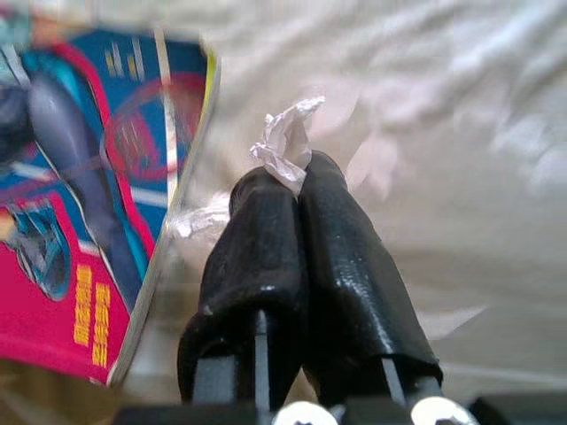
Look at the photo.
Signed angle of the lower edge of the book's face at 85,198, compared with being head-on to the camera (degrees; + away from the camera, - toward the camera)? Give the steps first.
Normal (right, down, forward): x=0.08, y=-0.23, z=-0.97
Result: -17
